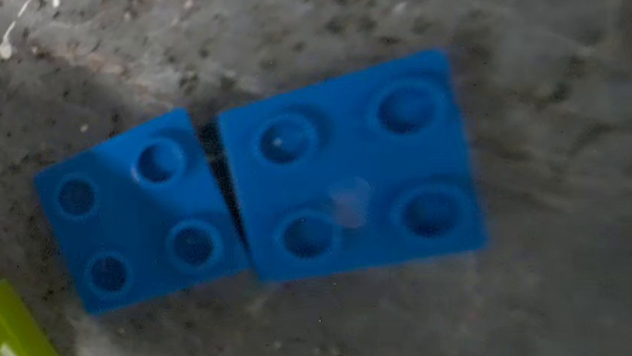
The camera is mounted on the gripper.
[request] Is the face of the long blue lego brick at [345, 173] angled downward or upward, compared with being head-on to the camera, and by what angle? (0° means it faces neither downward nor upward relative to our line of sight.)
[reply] 2° down.
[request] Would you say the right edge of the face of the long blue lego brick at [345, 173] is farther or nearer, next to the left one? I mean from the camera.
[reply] Farther.
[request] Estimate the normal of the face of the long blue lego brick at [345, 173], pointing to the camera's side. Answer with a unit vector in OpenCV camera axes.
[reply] x=0.23, y=0.03, z=-0.97
